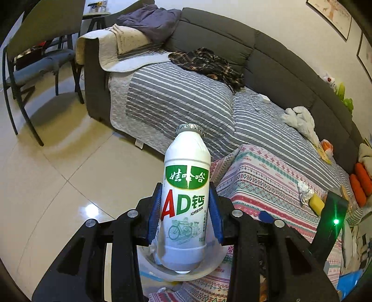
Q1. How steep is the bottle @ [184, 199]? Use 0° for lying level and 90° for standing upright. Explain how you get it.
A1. Ends: lower [177, 273]; upper [190, 123]
Axis, upper to lower (right, down, forward): [-0.09, 0.96, -0.27]
Up: [0.27, -0.61, -0.74]
Result: 24°.

